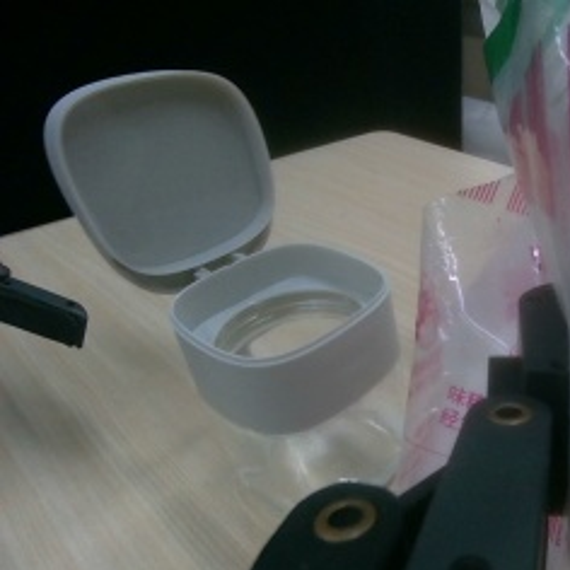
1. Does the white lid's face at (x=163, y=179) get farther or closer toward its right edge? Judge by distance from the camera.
farther
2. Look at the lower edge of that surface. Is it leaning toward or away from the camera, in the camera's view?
away from the camera
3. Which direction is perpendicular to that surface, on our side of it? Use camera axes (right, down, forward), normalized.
(0.63, 0.29, -0.72)
